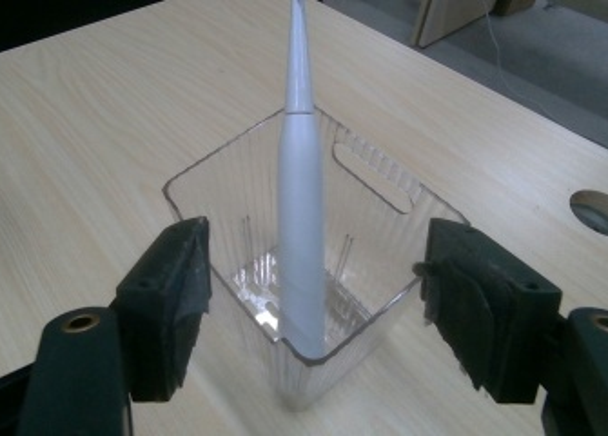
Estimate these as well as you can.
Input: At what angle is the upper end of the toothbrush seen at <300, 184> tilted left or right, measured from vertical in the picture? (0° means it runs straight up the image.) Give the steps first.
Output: Ends: upper <297, 0>; lower <302, 357>
Result: 1° left.
